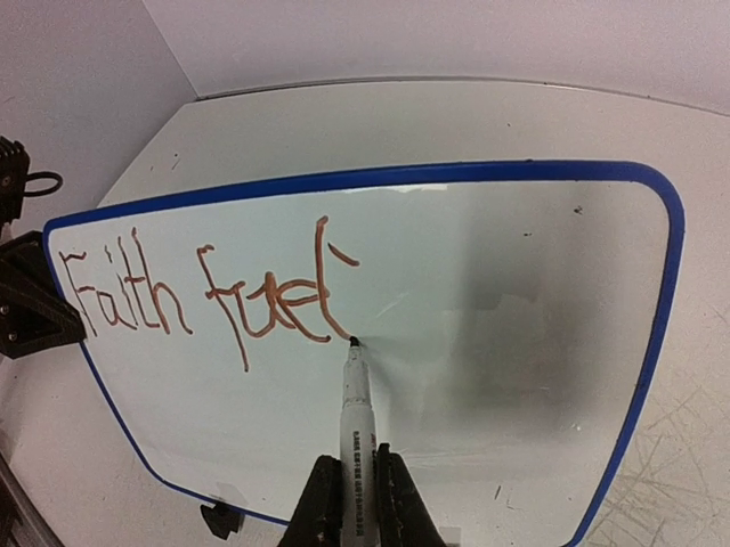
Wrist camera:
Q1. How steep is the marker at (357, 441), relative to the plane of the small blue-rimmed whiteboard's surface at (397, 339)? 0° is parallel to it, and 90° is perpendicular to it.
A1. 73°

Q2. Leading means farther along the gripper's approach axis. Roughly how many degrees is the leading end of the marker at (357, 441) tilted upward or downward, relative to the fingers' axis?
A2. downward by 6°

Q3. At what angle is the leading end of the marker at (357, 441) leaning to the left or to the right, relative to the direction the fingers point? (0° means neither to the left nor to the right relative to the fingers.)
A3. to the left by 1°

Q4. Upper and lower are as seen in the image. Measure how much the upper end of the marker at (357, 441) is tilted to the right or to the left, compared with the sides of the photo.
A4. to the left by 2°

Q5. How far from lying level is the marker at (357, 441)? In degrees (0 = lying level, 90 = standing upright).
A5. 32°

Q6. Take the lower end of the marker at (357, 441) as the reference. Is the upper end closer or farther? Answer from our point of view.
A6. farther

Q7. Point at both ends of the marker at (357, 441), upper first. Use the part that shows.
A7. (354, 336) and (361, 546)

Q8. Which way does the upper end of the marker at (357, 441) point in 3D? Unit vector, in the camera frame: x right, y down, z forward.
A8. [-0.04, -0.35, 0.93]

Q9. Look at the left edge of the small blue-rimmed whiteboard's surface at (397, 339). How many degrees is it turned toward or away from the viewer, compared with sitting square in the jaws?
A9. away from the viewer by 16°

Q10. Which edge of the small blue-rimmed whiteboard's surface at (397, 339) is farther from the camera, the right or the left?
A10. the left edge

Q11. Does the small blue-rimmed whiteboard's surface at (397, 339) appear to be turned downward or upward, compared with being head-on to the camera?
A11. downward

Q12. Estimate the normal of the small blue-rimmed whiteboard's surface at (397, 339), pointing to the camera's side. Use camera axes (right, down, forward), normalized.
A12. [-0.25, 0.40, -0.88]

